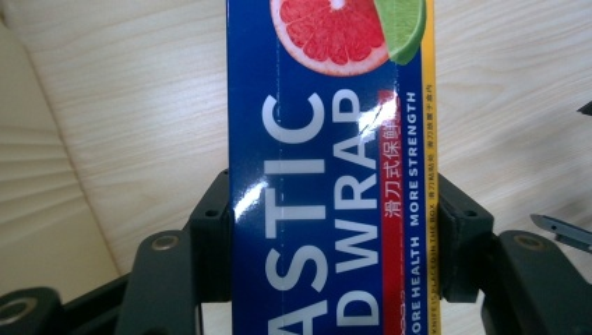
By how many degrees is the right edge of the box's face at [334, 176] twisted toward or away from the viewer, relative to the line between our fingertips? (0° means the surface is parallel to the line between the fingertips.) away from the viewer by 2°
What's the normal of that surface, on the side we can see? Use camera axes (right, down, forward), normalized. (0.04, -0.01, -1.00)
